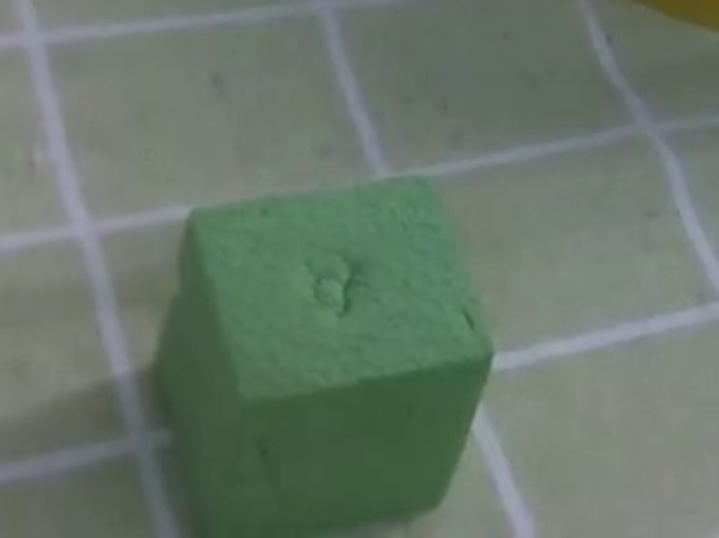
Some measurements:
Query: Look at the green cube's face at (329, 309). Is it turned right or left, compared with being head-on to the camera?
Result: right
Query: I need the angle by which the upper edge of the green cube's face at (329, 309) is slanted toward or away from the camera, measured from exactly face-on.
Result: away by 37 degrees
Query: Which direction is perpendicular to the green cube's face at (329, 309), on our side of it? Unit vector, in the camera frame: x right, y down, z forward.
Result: (0.18, -0.60, -0.78)
